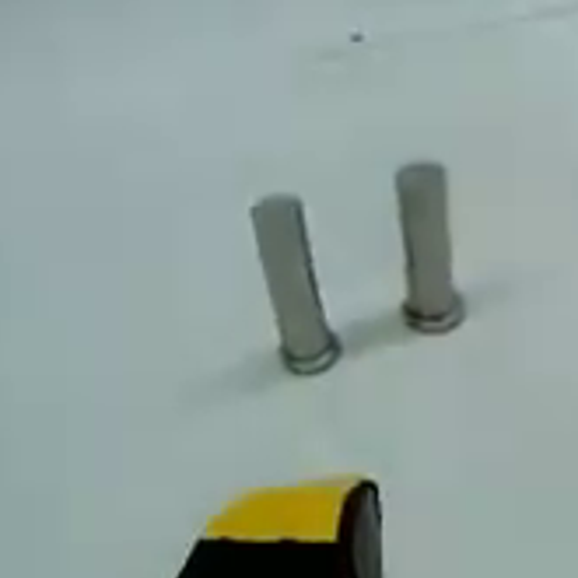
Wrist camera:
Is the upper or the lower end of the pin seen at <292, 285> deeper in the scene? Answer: the lower end
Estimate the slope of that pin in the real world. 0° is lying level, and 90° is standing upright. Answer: 88 degrees
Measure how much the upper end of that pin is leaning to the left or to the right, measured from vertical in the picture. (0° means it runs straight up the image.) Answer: to the left by 13 degrees
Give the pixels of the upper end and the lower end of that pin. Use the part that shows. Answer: <273, 195> and <315, 373>
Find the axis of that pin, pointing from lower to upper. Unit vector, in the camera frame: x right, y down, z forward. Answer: (-0.19, -0.79, -0.59)
